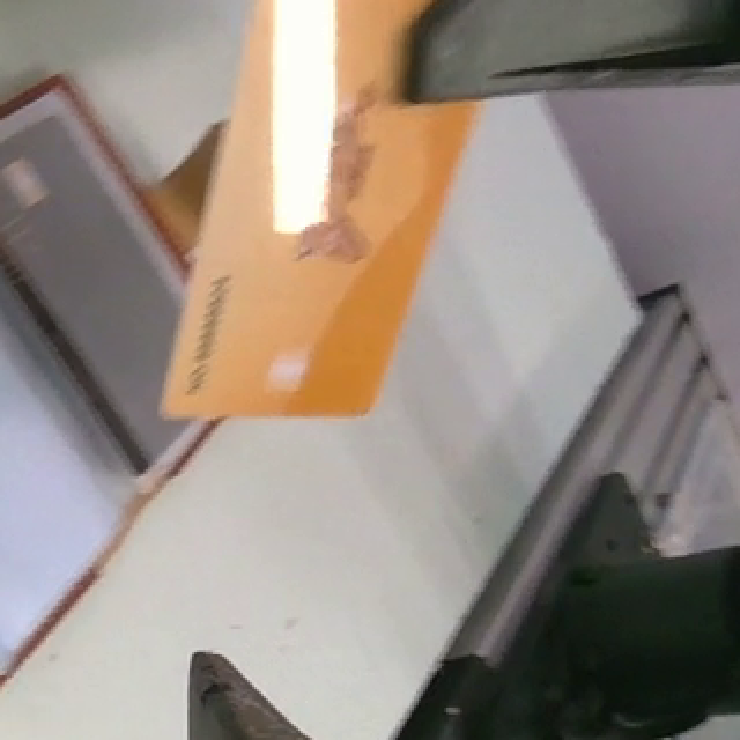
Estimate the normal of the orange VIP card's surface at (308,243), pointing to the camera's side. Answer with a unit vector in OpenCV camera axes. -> [0.57, 0.41, -0.71]
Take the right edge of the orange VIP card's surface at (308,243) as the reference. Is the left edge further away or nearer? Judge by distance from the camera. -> Nearer.
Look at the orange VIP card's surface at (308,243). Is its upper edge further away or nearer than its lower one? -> Nearer.
